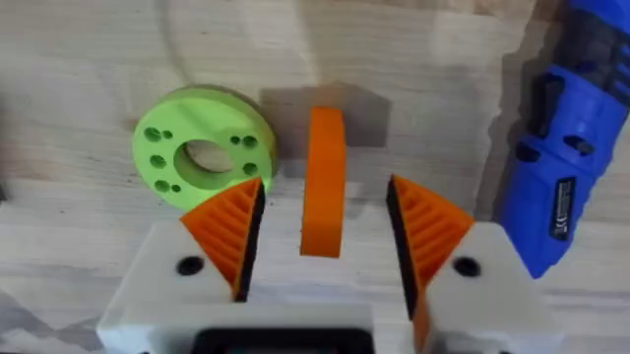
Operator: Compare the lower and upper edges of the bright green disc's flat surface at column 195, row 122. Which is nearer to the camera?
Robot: Upper.
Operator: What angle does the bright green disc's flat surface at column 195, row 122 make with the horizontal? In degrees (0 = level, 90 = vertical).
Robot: 1°.
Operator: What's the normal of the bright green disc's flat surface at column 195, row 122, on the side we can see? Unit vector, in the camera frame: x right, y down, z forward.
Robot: (-0.02, 0.57, -0.82)
